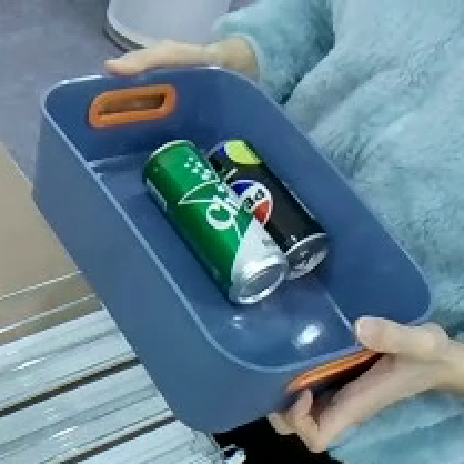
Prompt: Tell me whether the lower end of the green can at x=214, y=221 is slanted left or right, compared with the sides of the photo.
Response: Right

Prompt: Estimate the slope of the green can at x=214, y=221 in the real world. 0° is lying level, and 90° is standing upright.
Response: 1 degree

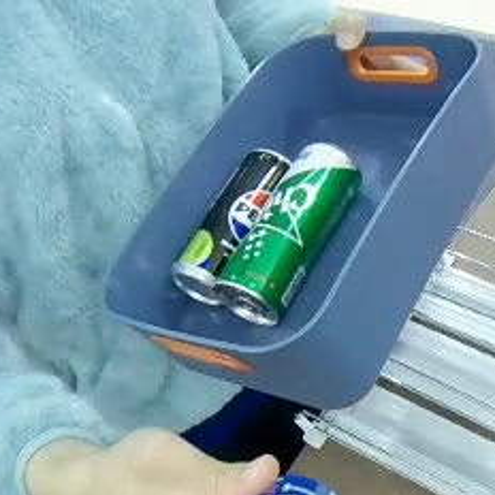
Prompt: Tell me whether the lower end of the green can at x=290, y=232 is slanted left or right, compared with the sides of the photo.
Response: Left

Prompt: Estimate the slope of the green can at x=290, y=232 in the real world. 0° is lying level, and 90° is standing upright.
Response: 3 degrees

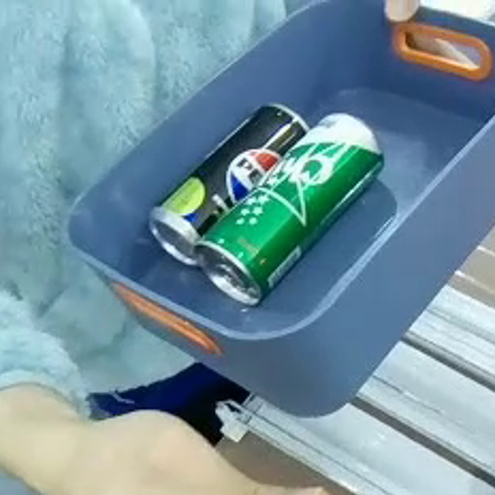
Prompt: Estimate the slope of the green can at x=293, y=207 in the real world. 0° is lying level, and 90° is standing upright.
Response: 1 degree

